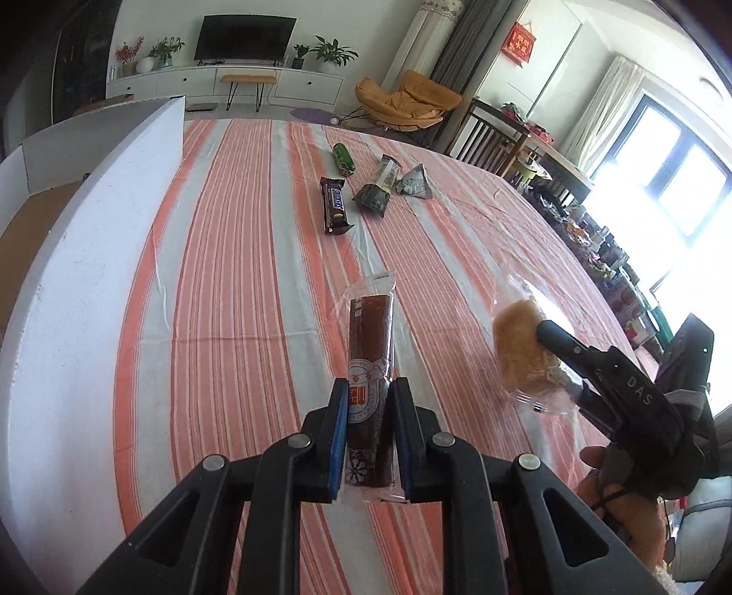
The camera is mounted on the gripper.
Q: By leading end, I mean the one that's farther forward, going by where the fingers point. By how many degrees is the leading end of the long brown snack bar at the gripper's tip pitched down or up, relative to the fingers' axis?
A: Up by 46 degrees
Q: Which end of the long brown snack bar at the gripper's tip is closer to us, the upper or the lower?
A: Lower
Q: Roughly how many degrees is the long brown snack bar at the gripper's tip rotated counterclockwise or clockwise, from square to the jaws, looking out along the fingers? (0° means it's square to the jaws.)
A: Clockwise by 3 degrees
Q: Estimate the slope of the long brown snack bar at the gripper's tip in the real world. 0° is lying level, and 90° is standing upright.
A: 9 degrees
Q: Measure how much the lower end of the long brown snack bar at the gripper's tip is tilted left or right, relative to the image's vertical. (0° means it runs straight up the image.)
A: Left by 2 degrees
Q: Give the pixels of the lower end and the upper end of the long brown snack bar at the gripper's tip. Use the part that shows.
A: <366, 488> and <374, 272>
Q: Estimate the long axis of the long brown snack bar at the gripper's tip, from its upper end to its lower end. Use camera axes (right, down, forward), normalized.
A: (-0.04, 0.85, -0.53)
